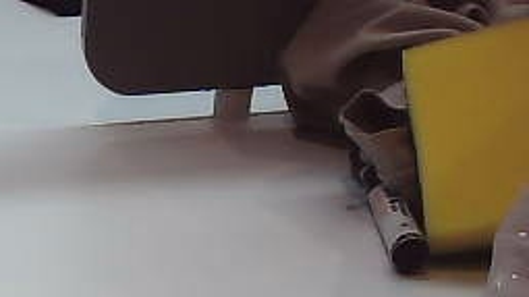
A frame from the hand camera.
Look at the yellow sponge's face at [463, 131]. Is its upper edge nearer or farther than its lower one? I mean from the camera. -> Farther.
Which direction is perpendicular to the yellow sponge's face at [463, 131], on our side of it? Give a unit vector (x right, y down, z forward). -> (-0.18, -0.50, -0.85)
